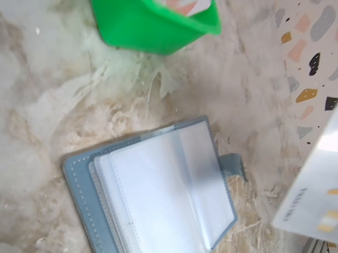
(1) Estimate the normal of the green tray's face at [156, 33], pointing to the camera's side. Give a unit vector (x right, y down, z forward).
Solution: (0.14, 0.99, -0.02)
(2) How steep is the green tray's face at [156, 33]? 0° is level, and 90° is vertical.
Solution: 79°.
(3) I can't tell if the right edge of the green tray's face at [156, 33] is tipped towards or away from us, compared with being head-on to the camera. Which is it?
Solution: Away from us.
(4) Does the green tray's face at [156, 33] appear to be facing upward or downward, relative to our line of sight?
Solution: Downward.
